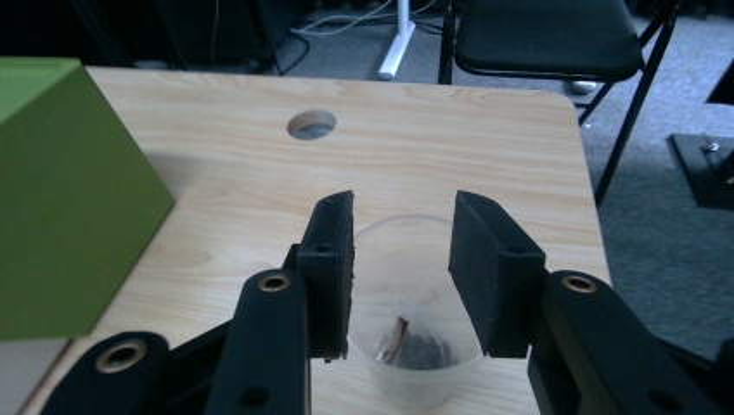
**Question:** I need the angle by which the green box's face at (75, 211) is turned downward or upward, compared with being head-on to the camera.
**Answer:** Down by 5°

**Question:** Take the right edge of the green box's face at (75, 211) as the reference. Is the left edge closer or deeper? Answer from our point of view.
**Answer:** Closer

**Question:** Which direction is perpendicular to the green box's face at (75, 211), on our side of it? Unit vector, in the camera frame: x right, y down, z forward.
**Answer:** x=0.98, y=0.06, z=-0.17

